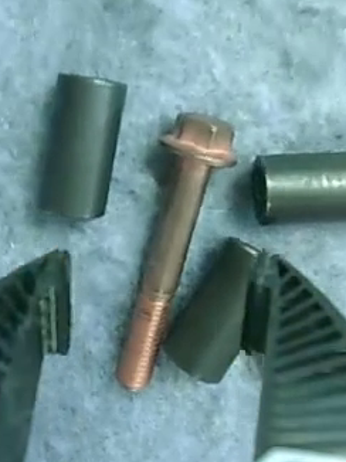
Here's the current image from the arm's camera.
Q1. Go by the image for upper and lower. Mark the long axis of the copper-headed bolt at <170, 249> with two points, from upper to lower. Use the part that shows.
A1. <209, 116> and <128, 389>

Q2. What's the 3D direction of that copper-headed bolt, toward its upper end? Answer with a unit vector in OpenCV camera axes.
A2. (0.27, -0.90, -0.33)

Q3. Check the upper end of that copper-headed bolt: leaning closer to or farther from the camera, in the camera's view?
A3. closer

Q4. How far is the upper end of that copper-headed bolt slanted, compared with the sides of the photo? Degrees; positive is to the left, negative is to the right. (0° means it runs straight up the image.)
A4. -16

